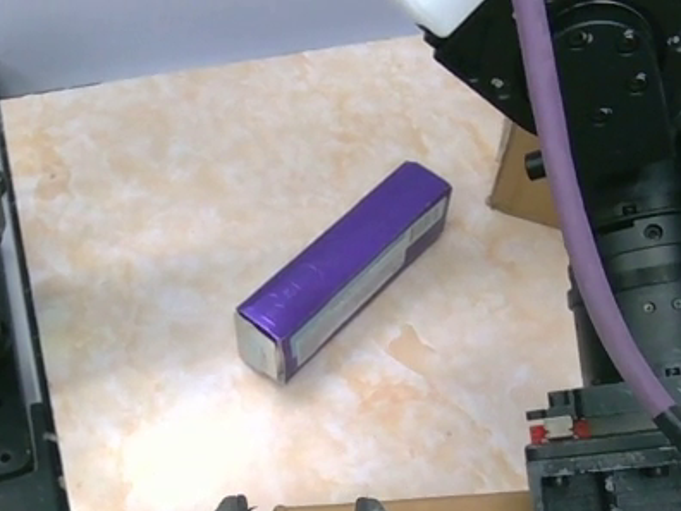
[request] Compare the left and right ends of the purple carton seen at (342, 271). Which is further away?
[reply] Right.
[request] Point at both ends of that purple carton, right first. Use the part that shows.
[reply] (442, 176) and (247, 363)
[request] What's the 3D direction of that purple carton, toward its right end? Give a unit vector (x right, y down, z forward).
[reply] x=0.62, y=-0.57, z=0.54
